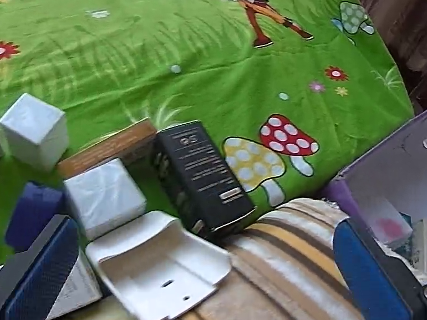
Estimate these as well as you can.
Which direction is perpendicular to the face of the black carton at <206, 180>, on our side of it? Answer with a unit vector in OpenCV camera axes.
[0.29, -0.52, -0.80]
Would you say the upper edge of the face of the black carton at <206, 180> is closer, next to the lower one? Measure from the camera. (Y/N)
N
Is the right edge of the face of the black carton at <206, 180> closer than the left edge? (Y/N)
N
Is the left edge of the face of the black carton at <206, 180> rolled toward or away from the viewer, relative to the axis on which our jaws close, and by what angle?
Toward by 15°.
